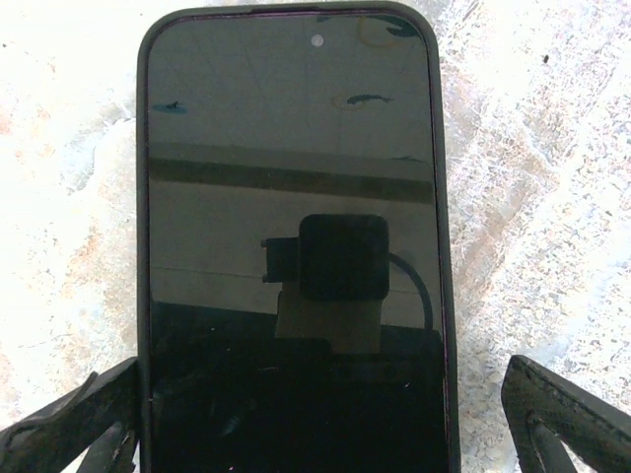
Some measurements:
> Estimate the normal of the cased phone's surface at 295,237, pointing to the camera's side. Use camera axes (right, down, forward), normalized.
[-0.01, -0.04, -1.00]
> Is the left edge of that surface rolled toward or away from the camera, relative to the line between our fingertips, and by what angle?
1 degree toward the camera
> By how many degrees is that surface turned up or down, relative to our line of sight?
2 degrees up
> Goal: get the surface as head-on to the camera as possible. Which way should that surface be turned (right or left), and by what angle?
turn it 4 degrees right
